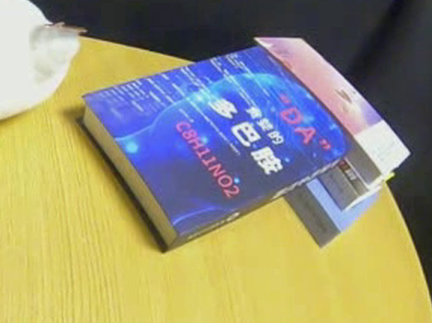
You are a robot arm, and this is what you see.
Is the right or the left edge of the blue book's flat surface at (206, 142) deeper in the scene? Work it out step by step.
Normal (right, down, forward): (0.37, -0.57, -0.74)
Result: the right edge

